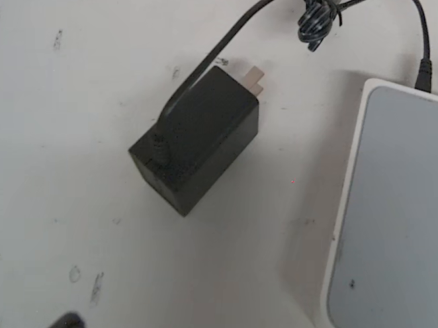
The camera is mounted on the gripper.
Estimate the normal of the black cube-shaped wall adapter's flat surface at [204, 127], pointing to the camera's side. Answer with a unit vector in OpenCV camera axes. x=0.00, y=-0.35, z=-0.94
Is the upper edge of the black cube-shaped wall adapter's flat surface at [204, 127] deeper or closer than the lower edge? Deeper.
